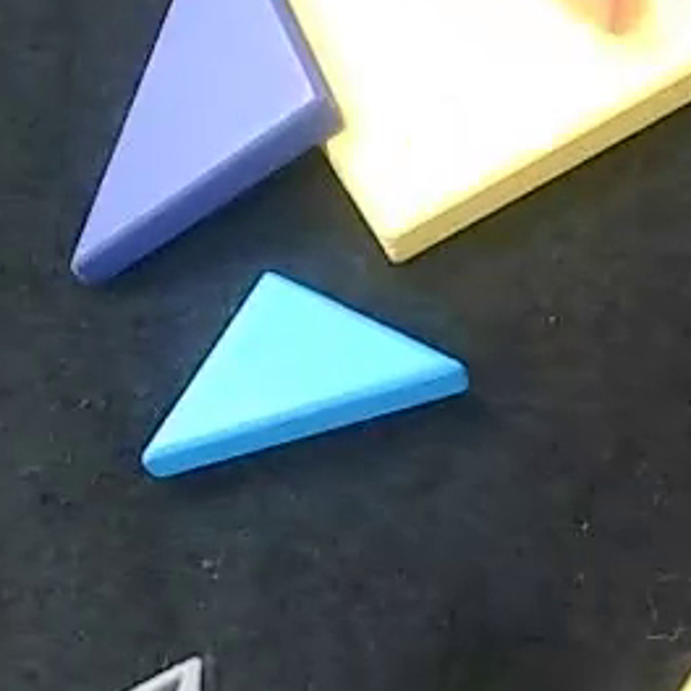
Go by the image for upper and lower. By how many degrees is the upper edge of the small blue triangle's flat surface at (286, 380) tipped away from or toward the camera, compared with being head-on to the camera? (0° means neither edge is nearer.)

Away from the camera by 23 degrees.

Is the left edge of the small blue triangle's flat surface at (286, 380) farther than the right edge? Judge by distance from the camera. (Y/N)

Y

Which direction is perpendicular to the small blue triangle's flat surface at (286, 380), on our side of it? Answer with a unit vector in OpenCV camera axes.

x=-0.20, y=-0.41, z=-0.89

